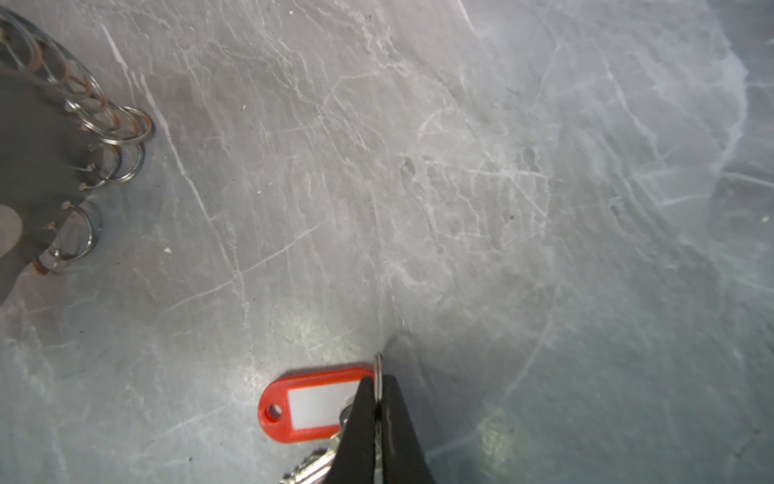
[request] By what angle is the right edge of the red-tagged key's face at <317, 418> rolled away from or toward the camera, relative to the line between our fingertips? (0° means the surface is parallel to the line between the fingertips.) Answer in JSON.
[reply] {"direction": "toward", "degrees": 1}
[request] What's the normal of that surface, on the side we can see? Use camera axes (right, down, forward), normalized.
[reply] (0.03, -0.10, -0.99)
